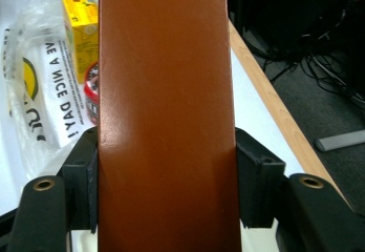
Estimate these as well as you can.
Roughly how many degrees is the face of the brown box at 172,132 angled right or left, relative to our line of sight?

Right by 9°.

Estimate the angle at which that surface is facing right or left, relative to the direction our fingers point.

Right by 1°.

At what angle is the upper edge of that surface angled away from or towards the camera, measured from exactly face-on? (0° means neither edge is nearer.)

Away by 3°.

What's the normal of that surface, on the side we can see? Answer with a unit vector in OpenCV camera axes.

[0.20, -0.08, -0.98]

